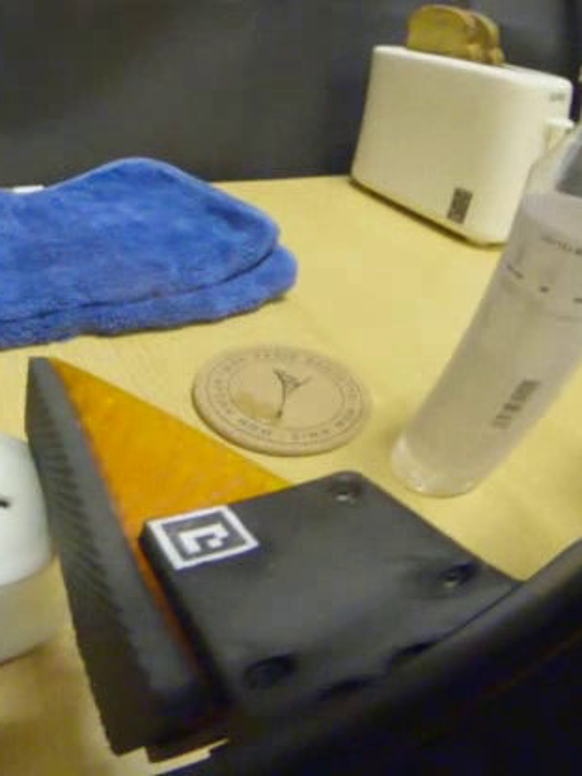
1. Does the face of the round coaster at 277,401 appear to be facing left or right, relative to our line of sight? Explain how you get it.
Normal (right, down, forward): [0.29, -0.75, -0.59]
Result: right
